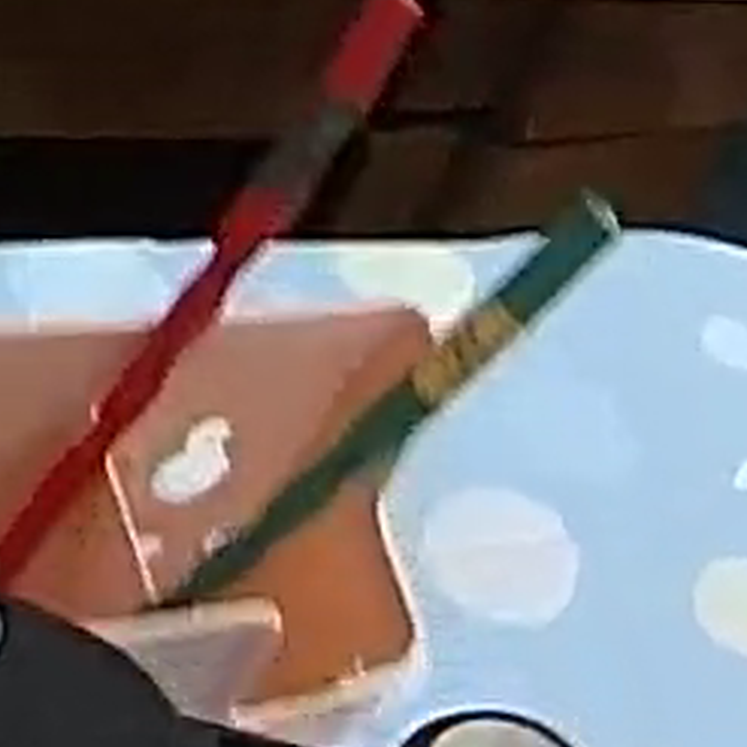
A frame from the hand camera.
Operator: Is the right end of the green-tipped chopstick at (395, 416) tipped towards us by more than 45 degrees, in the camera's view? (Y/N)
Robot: N
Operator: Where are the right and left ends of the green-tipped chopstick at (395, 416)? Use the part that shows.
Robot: (609, 206) and (169, 612)
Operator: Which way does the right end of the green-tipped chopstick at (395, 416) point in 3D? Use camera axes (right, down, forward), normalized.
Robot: [0.68, -0.62, -0.39]
